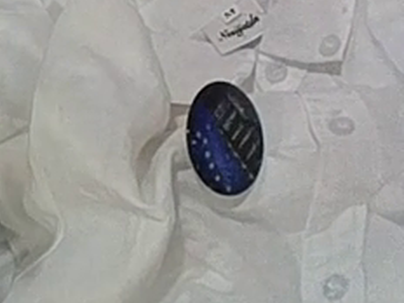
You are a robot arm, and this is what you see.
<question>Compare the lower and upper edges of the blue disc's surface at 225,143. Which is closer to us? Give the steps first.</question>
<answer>Normal (right, down, forward): x=0.68, y=-0.17, z=-0.71
Result: Lower.</answer>
